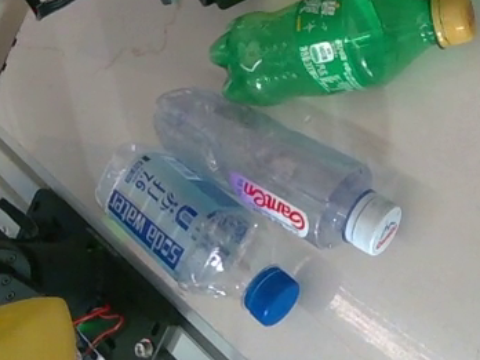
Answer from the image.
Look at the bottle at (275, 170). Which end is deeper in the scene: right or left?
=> Left.
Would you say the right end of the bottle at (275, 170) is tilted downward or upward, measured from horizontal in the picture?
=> Down.
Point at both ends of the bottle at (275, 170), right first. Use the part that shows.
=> (393, 238) and (156, 102)
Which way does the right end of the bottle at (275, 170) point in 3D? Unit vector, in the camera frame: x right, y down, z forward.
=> x=0.69, y=0.43, z=-0.58
